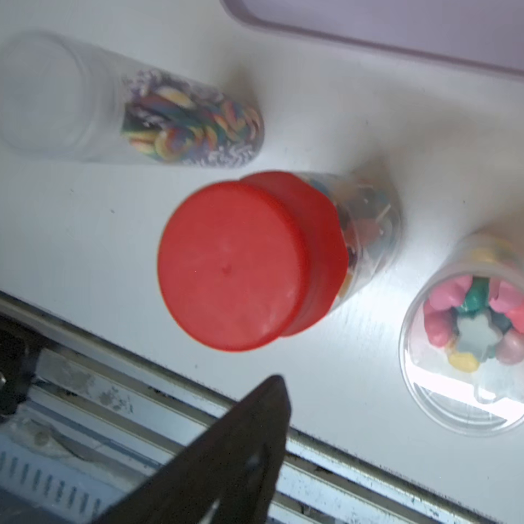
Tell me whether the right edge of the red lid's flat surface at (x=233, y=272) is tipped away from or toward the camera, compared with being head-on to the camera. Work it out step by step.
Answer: Normal (right, down, forward): (-0.55, 0.15, -0.82)
Result: toward the camera
